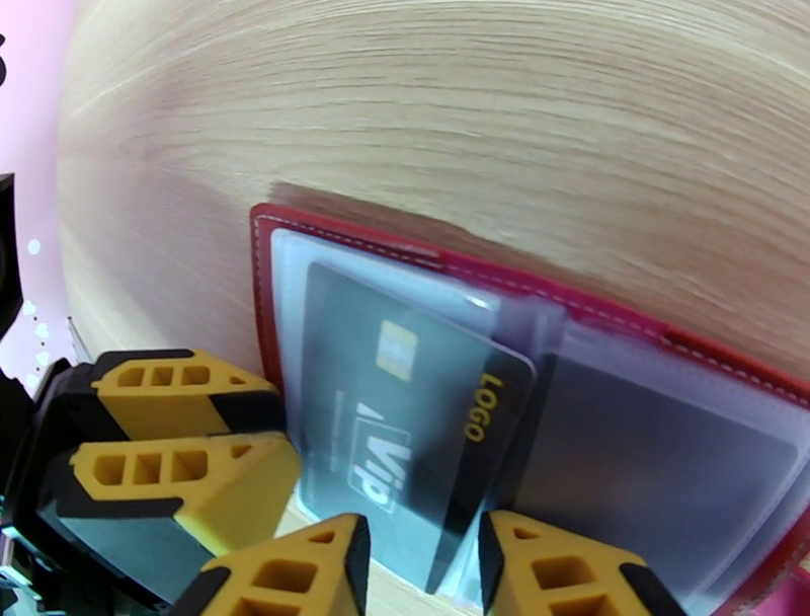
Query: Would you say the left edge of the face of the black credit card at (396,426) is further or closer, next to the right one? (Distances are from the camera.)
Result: Further
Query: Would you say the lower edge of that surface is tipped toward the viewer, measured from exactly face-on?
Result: Nope
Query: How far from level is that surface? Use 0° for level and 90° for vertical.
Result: 2 degrees
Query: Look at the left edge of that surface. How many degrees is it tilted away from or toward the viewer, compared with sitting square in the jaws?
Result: 33 degrees away from the viewer
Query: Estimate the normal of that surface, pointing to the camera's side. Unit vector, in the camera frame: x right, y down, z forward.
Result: (-0.58, 0.25, -0.78)
